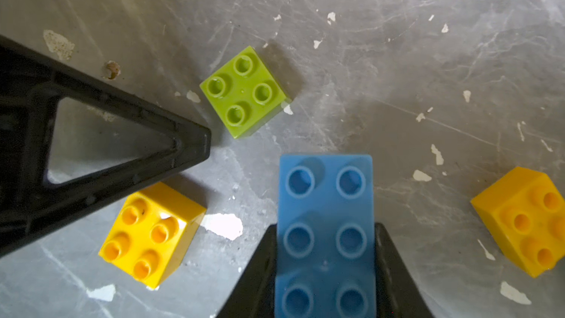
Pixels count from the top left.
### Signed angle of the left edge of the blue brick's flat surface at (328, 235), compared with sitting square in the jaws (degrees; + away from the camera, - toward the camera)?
-3

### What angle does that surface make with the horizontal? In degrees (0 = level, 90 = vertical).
5 degrees.

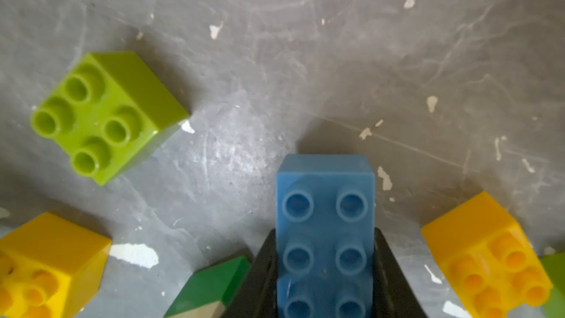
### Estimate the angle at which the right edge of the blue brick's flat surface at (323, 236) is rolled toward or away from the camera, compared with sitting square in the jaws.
1 degree away from the camera.

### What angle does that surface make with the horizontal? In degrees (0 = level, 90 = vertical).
14 degrees.

